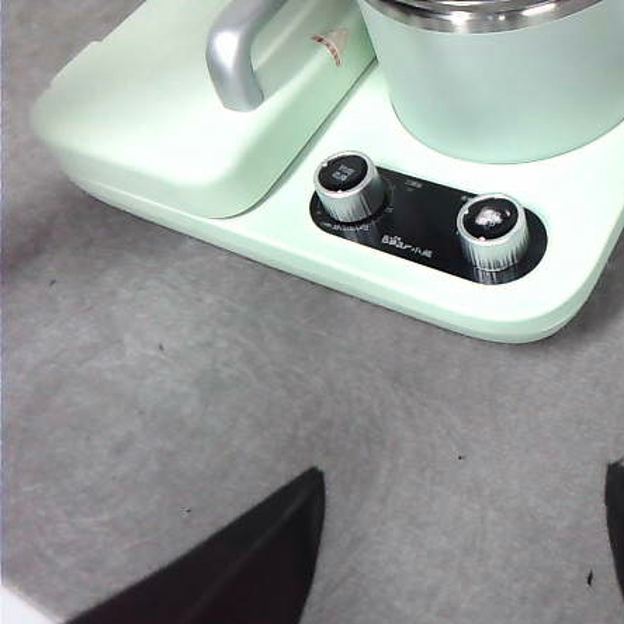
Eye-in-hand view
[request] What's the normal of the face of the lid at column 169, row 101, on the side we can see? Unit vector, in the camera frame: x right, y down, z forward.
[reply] (-0.34, -0.51, -0.79)
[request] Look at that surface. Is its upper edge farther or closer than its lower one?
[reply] Farther.
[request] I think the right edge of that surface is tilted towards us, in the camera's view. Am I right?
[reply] Yes.
